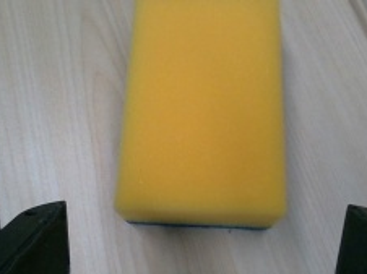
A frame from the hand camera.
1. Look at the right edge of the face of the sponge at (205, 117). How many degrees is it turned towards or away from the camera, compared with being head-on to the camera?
4 deg away
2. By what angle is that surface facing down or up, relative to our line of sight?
26 deg up
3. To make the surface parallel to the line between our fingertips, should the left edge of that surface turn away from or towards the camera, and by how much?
turn it 3 deg towards the camera
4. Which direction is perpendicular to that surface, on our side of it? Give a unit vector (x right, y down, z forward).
[0.00, -0.39, -0.92]
